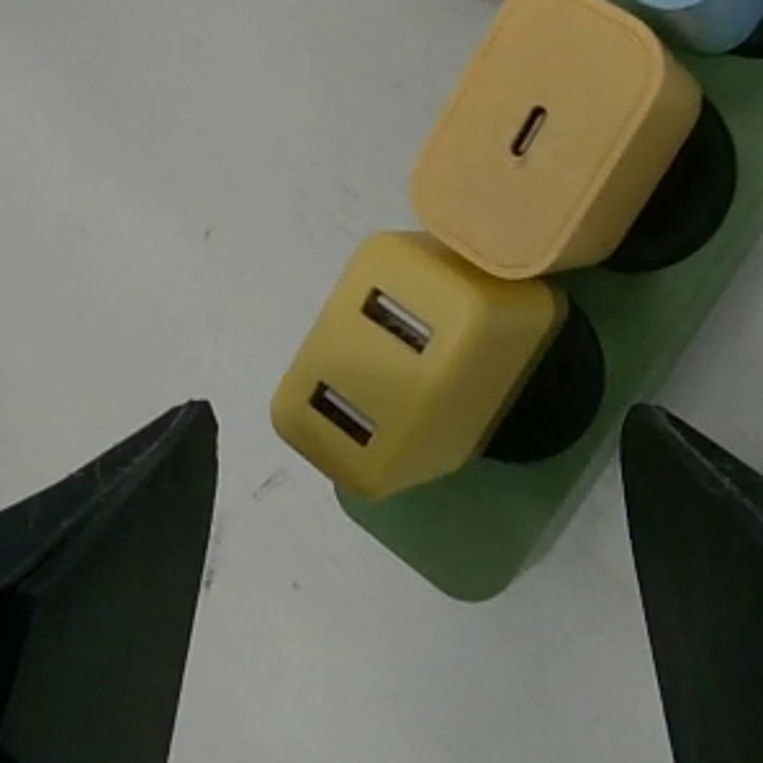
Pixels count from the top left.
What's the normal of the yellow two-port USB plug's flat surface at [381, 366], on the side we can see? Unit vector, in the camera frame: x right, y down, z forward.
[-0.44, 0.09, -0.89]
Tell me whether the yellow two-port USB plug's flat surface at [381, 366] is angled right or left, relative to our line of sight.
Left
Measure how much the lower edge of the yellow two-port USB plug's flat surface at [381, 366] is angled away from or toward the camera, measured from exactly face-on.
Away by 5 degrees
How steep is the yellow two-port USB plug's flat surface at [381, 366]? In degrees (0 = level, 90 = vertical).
3 degrees
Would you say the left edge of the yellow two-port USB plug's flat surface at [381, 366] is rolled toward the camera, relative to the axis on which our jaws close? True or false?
False
